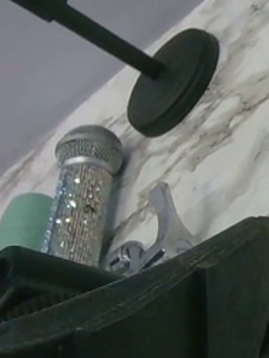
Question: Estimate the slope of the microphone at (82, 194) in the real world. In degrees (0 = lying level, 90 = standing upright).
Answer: 3 degrees.

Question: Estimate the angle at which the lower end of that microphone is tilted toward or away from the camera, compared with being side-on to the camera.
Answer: 32 degrees toward the camera.

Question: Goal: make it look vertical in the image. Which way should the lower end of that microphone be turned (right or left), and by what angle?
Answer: Turn it 11 degrees right.

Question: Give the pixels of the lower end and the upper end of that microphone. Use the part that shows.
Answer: (68, 265) and (95, 125)

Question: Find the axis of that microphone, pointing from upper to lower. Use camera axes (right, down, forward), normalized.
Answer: x=-0.09, y=0.83, z=-0.55

